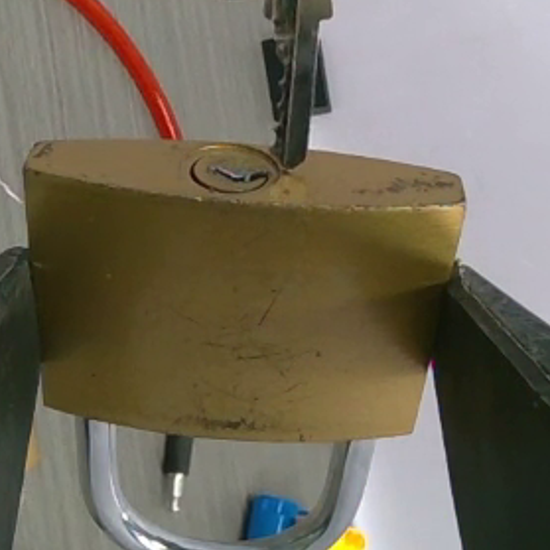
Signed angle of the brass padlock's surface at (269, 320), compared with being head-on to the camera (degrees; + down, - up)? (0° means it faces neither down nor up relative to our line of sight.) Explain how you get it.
Normal (right, down, forward): x=0.10, y=0.54, z=-0.84
Result: 36
